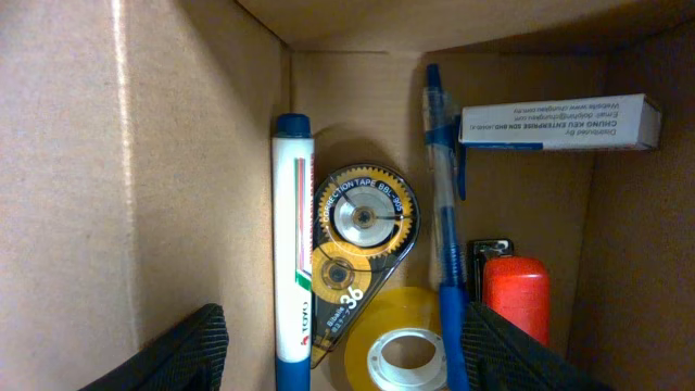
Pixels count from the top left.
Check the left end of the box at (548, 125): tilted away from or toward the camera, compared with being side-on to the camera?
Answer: away
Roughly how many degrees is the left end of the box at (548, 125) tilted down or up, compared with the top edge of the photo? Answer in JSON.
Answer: {"direction": "down", "degrees": 1}
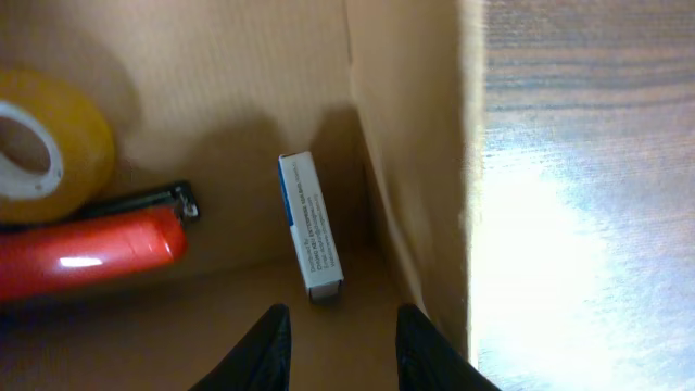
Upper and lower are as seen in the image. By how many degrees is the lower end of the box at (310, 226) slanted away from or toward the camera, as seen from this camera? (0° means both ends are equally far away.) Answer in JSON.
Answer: {"direction": "toward", "degrees": 20}
